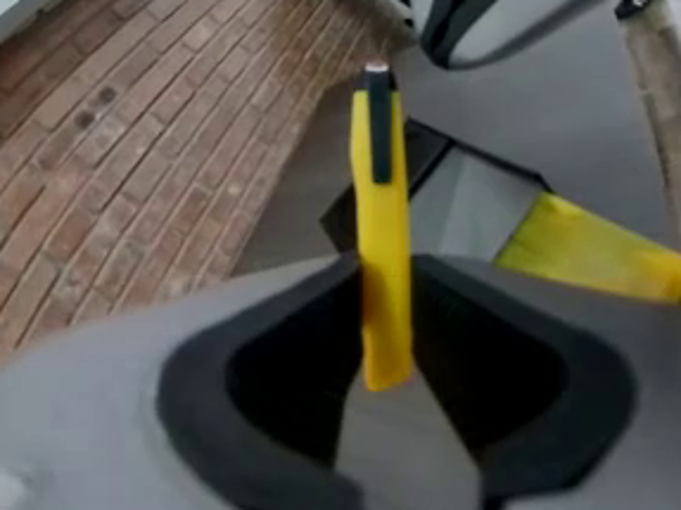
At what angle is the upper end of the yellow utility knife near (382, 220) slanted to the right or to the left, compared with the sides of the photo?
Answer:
3° to the left
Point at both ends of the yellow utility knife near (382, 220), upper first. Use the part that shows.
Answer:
(375, 64) and (390, 390)
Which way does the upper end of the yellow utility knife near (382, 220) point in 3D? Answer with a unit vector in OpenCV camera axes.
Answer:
x=-0.03, y=-0.99, z=-0.16
